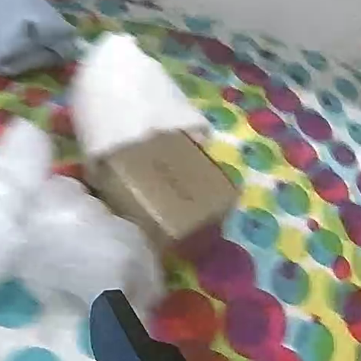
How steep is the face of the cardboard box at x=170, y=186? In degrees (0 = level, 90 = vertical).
1 degree
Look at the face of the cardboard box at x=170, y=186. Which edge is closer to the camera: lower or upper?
the lower edge
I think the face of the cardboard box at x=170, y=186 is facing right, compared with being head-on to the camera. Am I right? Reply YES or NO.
YES
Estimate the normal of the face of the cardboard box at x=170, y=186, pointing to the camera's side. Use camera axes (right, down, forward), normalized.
x=0.26, y=-0.61, z=-0.75
